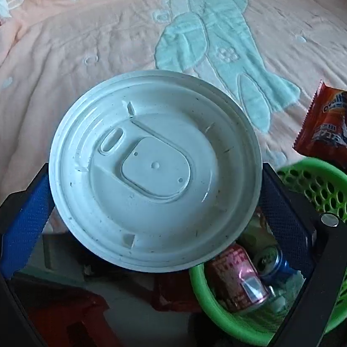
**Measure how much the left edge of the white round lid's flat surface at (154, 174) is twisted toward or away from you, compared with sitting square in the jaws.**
0°

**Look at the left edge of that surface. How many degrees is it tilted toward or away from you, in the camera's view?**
toward me by 1°

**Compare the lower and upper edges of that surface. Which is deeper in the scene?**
the upper edge

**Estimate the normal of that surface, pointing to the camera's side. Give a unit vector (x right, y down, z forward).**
[0.07, -0.30, -0.95]

